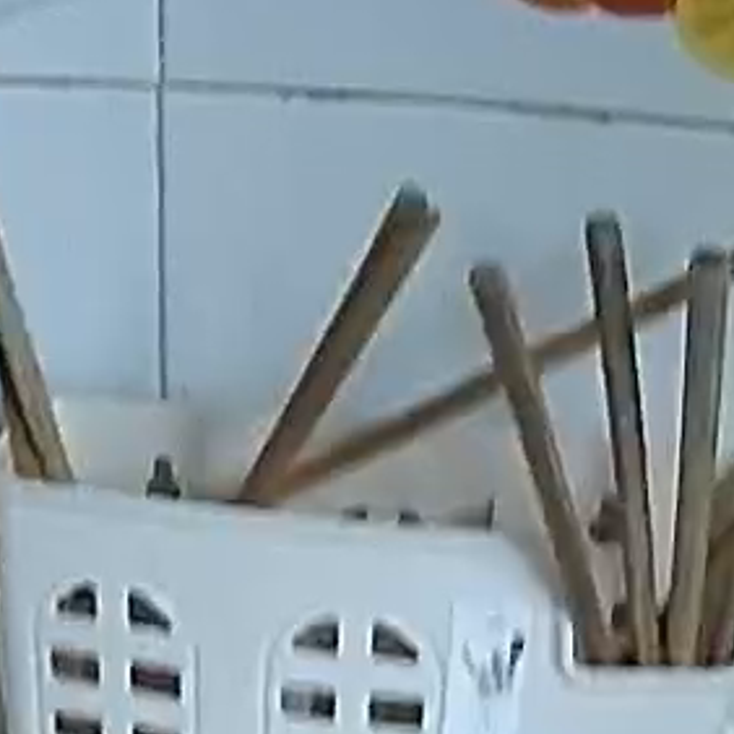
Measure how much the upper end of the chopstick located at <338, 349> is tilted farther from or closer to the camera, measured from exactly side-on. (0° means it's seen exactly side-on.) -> closer to the camera by 32°
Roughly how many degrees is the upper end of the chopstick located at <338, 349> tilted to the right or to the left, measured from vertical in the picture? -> to the right by 30°
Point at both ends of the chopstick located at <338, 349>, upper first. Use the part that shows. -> <427, 193> and <248, 506>
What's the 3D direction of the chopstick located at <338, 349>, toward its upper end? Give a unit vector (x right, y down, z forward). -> (0.44, -0.74, -0.52)
